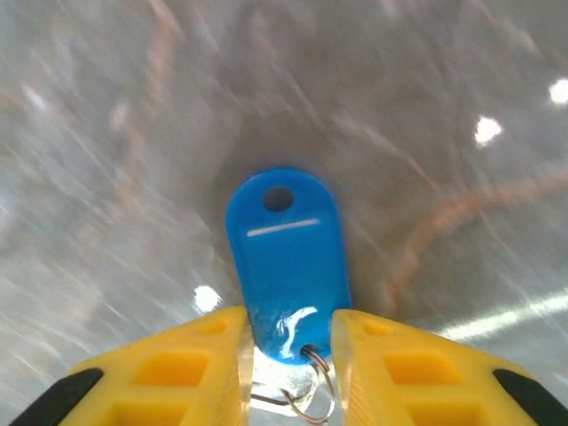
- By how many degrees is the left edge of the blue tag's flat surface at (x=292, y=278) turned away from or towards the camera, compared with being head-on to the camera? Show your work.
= Normal (right, down, forward): (-0.02, 0.48, -0.88)
Result: 0 deg
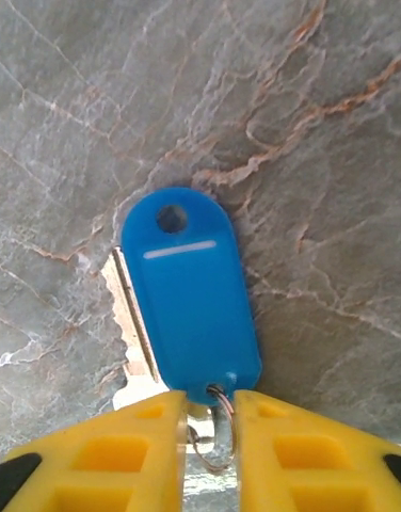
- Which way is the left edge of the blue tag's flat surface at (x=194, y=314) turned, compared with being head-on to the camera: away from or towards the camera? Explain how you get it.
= Normal (right, down, forward): (-0.19, 0.37, -0.91)
Result: away from the camera
